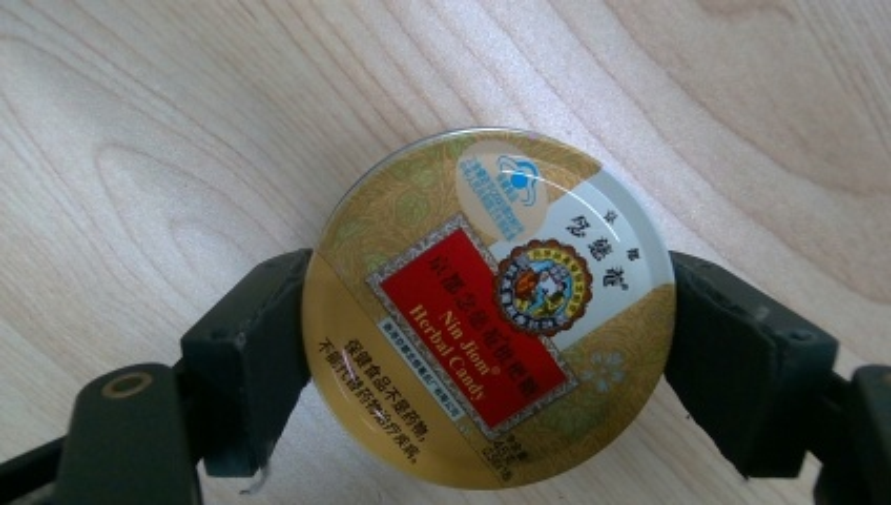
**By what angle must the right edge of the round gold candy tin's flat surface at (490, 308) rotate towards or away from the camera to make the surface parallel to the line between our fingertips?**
turn it 1° towards the camera

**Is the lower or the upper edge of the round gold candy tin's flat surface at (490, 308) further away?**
the lower edge

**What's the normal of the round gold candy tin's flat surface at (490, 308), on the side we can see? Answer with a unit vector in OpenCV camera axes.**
(0.03, 0.18, -0.98)

